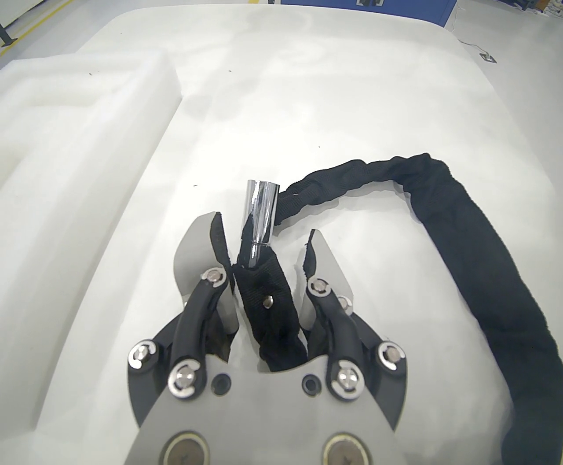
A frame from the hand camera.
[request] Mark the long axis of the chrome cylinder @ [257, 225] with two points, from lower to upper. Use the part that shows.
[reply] [250, 268] and [263, 181]
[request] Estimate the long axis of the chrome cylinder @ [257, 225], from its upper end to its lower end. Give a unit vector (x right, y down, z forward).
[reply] (-0.15, 0.99, 0.01)
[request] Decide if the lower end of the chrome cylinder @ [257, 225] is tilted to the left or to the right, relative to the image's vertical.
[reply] To the left.
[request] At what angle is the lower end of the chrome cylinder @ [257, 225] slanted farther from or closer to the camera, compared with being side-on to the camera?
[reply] 0°.
